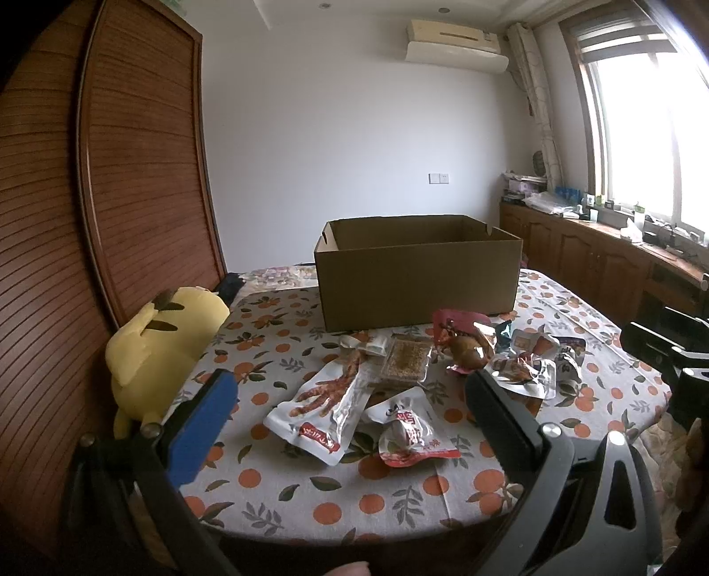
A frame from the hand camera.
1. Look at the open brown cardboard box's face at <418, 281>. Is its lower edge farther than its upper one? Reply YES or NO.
YES
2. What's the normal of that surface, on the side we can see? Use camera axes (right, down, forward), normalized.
[0.04, 0.44, -0.90]
